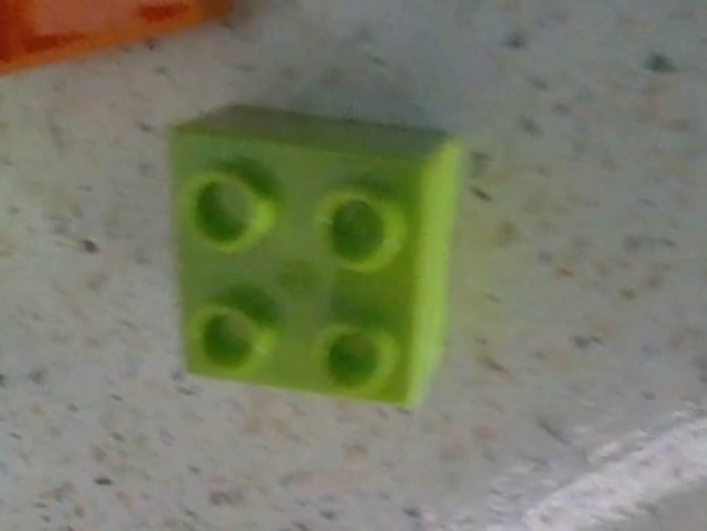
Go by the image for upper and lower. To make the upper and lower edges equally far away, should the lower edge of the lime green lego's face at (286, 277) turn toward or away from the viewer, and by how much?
turn it 16 degrees toward the viewer
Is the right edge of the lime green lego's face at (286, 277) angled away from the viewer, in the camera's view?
no
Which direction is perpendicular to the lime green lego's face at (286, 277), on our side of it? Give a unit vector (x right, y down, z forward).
[-0.23, 0.26, -0.94]
